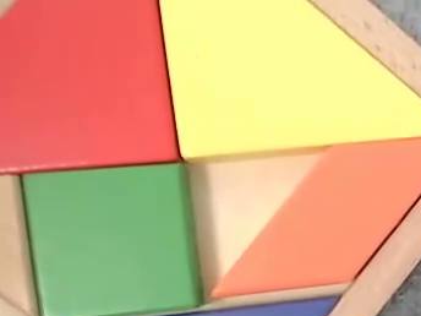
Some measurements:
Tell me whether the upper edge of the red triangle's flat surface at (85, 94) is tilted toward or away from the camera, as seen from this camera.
away

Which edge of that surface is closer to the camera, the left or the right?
right

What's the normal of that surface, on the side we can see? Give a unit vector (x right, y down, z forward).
[-0.18, -0.20, -0.96]

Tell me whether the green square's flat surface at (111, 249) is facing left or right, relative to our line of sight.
left

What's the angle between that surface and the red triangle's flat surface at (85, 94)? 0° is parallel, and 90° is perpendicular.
1 deg

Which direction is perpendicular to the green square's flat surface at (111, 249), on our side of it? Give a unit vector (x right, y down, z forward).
[-0.18, -0.21, -0.96]

